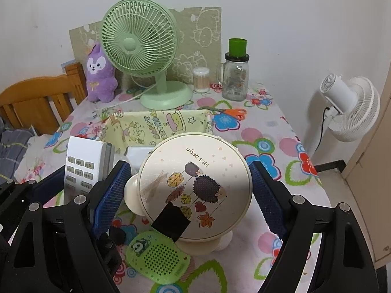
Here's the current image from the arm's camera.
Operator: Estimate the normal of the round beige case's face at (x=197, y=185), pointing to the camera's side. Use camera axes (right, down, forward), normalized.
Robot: (0.06, -0.40, -0.92)
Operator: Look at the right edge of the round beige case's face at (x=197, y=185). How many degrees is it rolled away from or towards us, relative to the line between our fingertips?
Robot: away by 1 deg
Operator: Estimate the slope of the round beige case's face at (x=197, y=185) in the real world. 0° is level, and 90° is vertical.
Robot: 22 deg
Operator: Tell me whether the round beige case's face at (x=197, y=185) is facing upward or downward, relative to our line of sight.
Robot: up
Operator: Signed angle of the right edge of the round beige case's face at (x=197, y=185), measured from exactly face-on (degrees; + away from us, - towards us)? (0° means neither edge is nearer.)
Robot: 4
